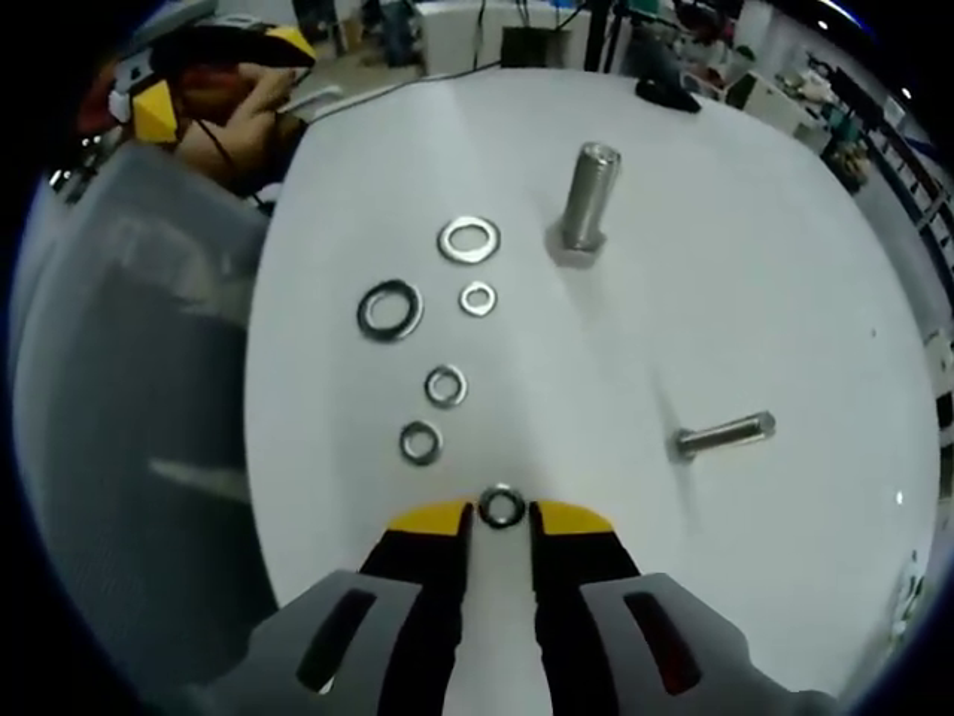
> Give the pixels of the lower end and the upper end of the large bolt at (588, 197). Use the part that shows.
(573, 250) and (602, 143)
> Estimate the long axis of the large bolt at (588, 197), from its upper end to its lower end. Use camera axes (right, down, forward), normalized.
[0.04, 0.40, 0.92]
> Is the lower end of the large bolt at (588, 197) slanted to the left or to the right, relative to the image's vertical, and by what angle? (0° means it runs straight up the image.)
To the left by 15°.
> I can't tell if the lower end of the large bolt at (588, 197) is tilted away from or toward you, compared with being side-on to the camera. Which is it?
Away from me.
